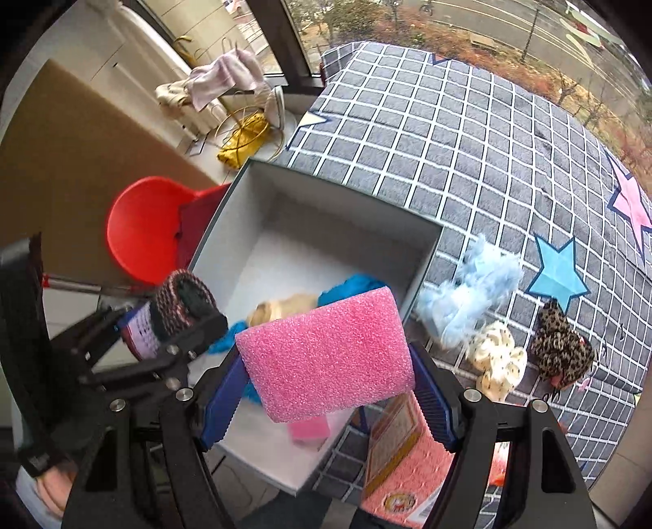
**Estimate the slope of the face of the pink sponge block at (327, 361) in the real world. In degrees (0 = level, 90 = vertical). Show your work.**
Normal (right, down, forward): [-0.07, -0.16, -0.98]
Up: [-0.20, -0.18, -0.96]
Result: 8 deg

